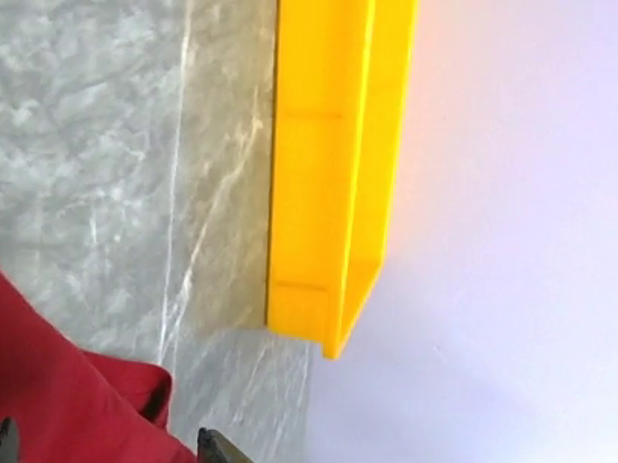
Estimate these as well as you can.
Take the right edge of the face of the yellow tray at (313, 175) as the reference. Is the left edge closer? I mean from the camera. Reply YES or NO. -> NO
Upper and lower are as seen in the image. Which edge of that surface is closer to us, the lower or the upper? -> Upper
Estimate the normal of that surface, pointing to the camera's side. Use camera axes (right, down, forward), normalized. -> [-0.43, 0.23, -0.87]
